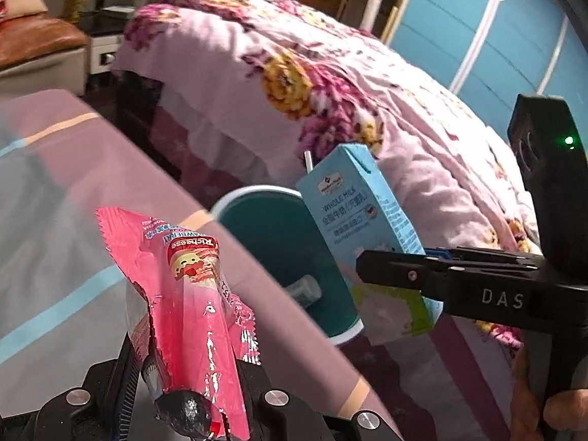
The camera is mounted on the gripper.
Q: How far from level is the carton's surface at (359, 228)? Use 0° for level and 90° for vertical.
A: 73°
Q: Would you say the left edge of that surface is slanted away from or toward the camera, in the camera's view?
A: away
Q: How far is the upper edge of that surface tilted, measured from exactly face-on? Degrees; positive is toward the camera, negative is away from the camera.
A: 5
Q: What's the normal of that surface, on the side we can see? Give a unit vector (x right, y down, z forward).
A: (-0.47, 0.08, -0.88)
